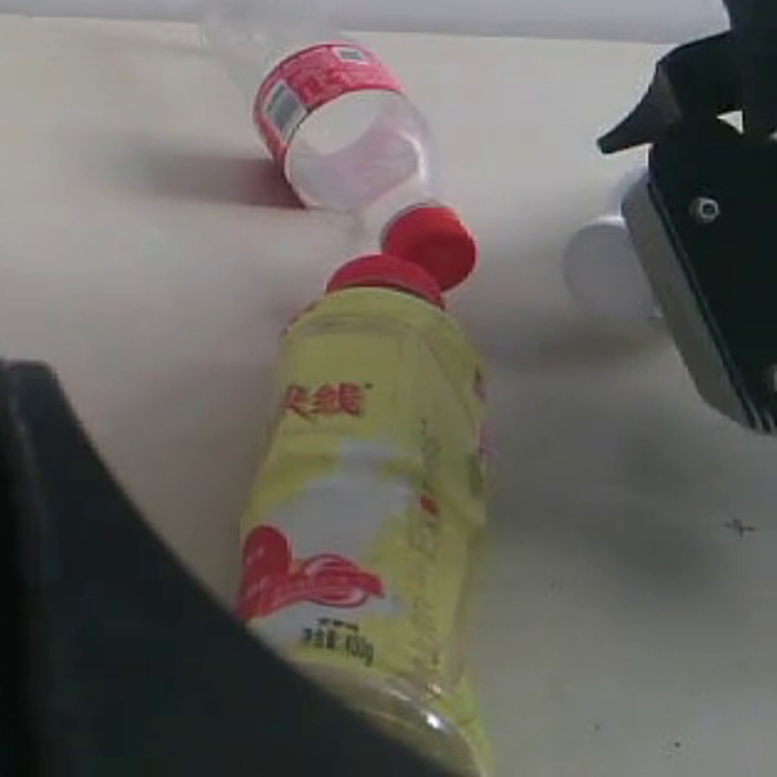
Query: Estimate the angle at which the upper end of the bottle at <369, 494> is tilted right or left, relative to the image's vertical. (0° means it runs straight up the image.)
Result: right by 1 degree
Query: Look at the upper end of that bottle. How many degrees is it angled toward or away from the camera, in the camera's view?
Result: away from the camera by 49 degrees
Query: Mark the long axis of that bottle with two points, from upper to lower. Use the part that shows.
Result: <373, 255> and <365, 760>
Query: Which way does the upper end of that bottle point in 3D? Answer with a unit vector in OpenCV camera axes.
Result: x=0.02, y=-0.62, z=0.78
